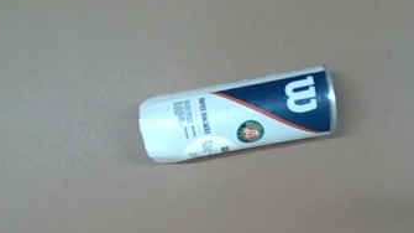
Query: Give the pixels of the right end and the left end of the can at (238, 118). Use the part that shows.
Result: (335, 97) and (142, 138)
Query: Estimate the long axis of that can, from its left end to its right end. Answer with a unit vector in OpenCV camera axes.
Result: [0.97, -0.21, -0.09]
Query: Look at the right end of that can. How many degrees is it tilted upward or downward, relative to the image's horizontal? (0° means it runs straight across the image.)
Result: 12° up
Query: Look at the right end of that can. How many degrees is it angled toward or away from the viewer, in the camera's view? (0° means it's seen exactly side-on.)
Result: 2° toward
